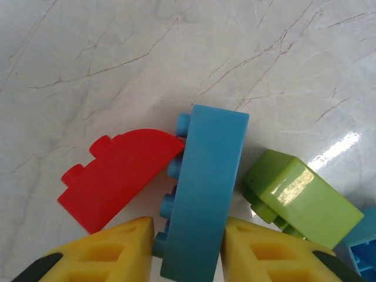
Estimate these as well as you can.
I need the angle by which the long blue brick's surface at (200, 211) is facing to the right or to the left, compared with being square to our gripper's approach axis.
Left by 7°
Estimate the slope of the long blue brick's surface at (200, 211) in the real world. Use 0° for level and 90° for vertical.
4°
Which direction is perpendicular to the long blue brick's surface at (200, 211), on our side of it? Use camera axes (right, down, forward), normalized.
(-0.09, 0.04, -0.99)
